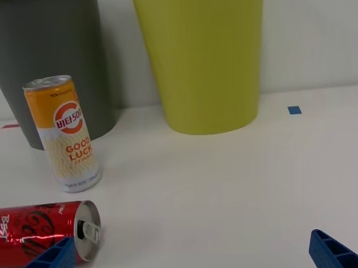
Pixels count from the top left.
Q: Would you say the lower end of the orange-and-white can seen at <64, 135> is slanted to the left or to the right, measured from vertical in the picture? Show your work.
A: Ends: lower <83, 190>; upper <45, 77>
Result: To the right
